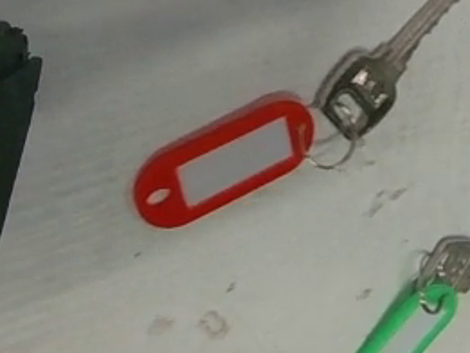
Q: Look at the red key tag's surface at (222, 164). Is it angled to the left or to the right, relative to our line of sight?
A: to the right
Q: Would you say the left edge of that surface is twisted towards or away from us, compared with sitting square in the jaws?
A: towards us
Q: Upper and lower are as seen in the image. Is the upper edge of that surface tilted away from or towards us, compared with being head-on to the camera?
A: towards us
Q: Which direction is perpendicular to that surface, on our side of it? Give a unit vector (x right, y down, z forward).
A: [0.41, 0.52, -0.75]
